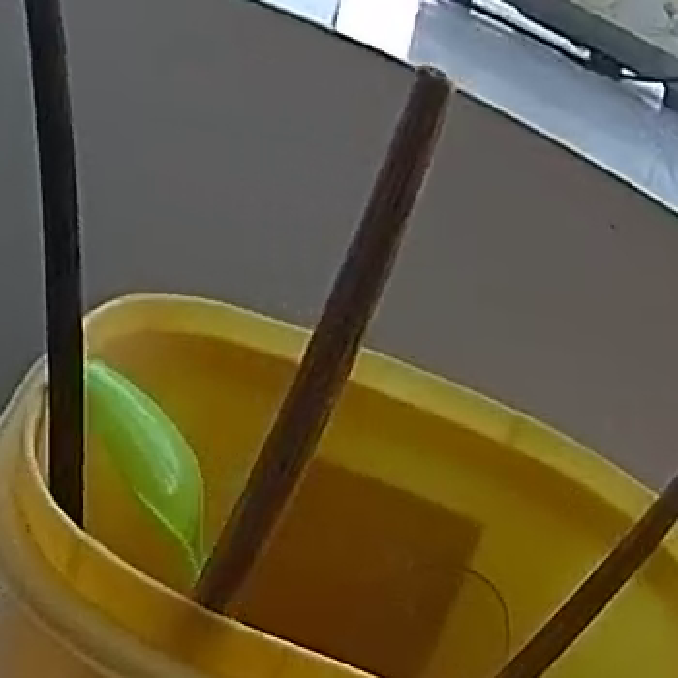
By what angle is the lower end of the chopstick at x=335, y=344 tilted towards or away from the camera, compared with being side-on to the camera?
Away from the camera by 35 deg.

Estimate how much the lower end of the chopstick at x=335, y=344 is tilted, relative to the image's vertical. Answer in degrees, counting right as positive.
-23

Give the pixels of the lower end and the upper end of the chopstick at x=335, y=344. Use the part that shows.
x=207, y=609 and x=439, y=72

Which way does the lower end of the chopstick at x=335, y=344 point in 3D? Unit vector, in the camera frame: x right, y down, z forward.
[-0.38, 0.75, 0.54]

